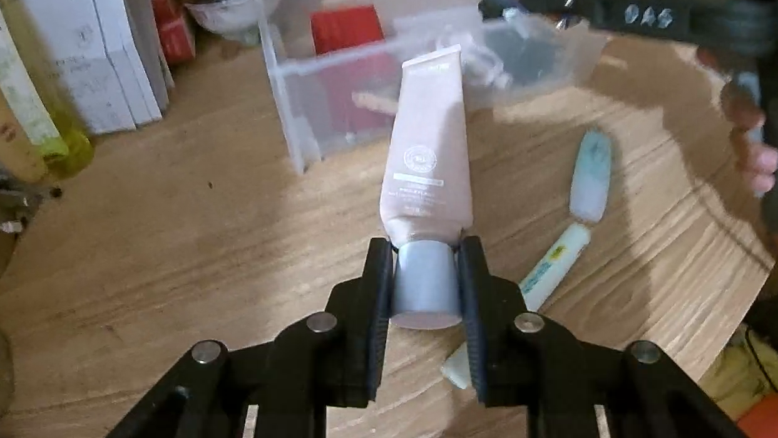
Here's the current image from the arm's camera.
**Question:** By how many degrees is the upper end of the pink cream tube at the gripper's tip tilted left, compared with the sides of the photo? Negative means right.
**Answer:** -2

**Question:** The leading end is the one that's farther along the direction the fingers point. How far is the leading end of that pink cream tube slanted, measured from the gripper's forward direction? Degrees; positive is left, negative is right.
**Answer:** -2

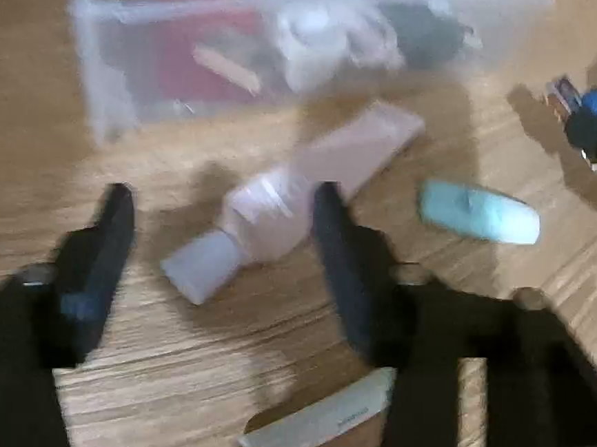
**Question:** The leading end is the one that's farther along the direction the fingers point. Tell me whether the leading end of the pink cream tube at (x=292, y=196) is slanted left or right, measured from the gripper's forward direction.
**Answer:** Right.

